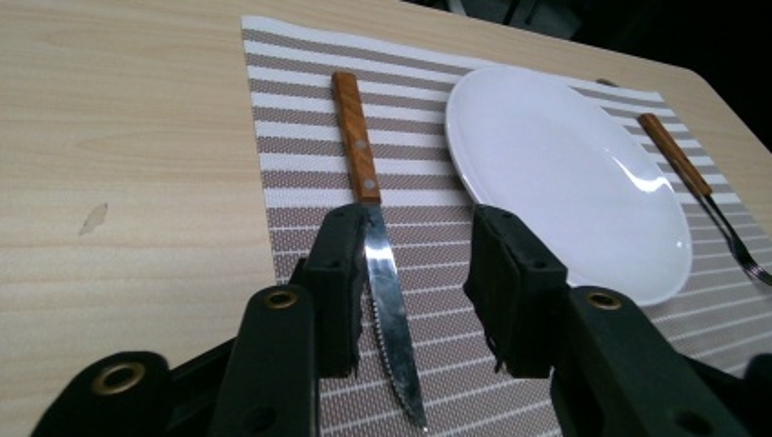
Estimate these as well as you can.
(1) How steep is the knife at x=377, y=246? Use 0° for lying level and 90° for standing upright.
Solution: 2°.
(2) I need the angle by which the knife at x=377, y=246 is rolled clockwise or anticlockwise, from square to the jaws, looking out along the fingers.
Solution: Anticlockwise by 15°.
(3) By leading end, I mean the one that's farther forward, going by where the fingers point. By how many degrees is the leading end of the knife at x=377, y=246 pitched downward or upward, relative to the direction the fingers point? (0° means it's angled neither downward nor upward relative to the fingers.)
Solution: Up by 45°.
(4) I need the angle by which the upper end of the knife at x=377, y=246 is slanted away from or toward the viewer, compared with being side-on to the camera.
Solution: Away by 28°.
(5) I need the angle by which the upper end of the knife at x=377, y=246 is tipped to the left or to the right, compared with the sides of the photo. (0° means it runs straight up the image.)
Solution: Left by 11°.
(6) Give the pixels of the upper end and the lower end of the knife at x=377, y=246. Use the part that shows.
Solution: x=343, y=70 and x=413, y=433
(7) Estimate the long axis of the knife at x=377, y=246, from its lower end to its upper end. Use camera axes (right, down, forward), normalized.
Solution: x=-0.18, y=-0.87, z=0.45
